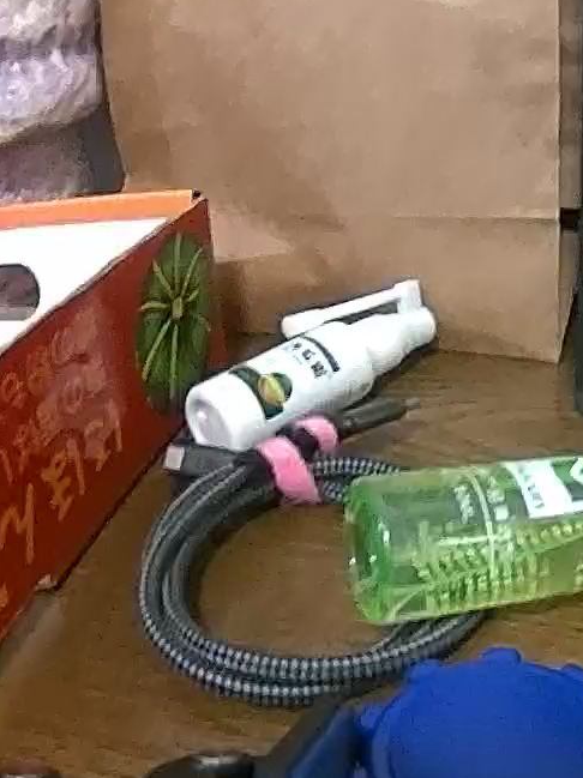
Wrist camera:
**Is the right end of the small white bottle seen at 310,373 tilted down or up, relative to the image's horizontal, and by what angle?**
26 degrees up

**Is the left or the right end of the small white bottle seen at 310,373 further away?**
Right

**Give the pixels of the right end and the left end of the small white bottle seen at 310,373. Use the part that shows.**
433,315 and 189,433

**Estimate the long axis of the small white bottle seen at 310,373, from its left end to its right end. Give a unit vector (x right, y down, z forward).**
x=0.73, y=-0.36, z=0.58

